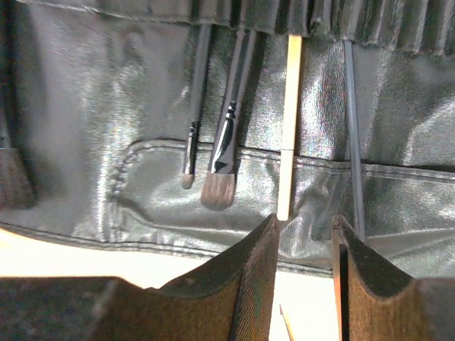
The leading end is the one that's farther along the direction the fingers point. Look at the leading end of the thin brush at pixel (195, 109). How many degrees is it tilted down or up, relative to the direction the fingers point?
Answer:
Up by 55 deg
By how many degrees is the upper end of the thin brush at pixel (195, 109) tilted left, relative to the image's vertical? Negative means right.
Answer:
-7
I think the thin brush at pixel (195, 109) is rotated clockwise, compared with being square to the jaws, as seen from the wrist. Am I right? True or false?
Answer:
True
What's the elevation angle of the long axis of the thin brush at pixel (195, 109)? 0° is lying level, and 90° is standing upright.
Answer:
0 deg
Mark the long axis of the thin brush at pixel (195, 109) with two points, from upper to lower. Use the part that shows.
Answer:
(206, 24) and (186, 188)
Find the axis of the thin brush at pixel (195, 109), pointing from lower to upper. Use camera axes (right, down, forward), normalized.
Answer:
x=0.14, y=-0.95, z=-0.27
